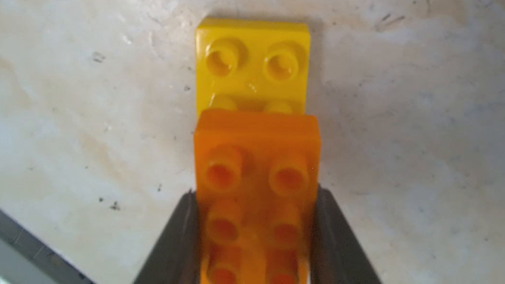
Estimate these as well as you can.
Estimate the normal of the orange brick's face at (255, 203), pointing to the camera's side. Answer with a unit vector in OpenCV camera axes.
(-0.03, 0.53, -0.85)
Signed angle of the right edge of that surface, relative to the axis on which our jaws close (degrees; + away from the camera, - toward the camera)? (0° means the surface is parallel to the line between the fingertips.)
0
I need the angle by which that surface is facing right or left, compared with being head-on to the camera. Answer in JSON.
{"direction": "left", "degrees": 1}
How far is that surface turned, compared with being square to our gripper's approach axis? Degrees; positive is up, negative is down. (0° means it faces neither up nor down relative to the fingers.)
15
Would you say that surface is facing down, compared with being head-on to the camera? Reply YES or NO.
YES
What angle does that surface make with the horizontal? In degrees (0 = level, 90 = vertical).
5°
